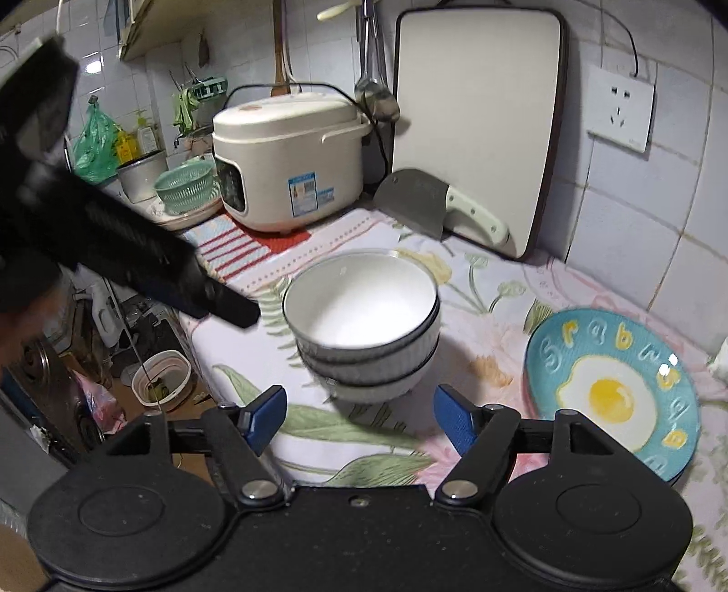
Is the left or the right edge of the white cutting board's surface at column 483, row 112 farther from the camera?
Left.
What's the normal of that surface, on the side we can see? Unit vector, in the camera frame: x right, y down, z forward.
(-0.74, 0.33, -0.59)
